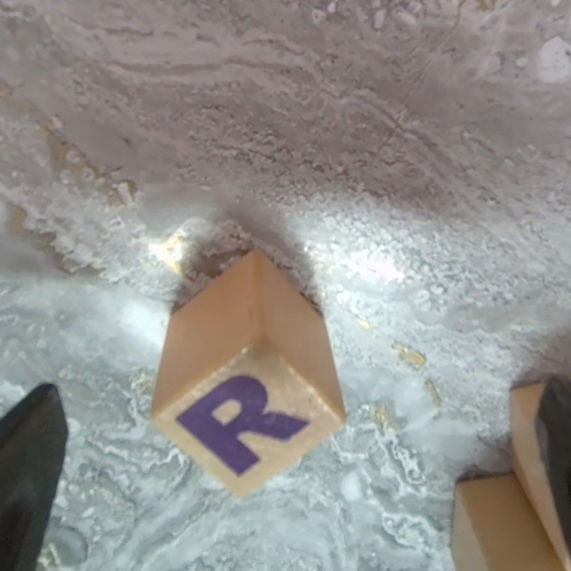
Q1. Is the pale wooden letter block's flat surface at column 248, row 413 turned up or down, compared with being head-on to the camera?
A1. Down

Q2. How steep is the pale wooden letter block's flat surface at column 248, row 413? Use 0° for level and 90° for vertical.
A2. 1°

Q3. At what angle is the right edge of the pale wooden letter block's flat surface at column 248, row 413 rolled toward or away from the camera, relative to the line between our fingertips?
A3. Away by 7°

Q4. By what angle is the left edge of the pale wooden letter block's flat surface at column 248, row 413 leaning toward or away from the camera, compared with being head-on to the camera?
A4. Toward by 2°

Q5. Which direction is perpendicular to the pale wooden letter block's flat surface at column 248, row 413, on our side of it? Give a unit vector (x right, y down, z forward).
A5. x=0.08, y=0.54, z=-0.83

